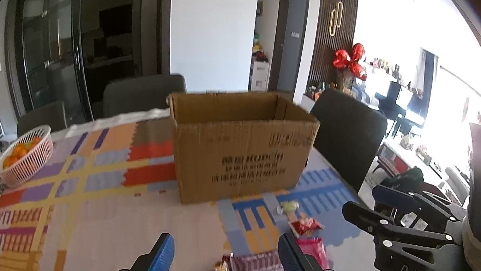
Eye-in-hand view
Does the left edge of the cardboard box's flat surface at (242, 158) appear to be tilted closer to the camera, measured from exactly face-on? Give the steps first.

Normal (right, down, forward): [0.30, 0.51, -0.81]
Result: Yes.

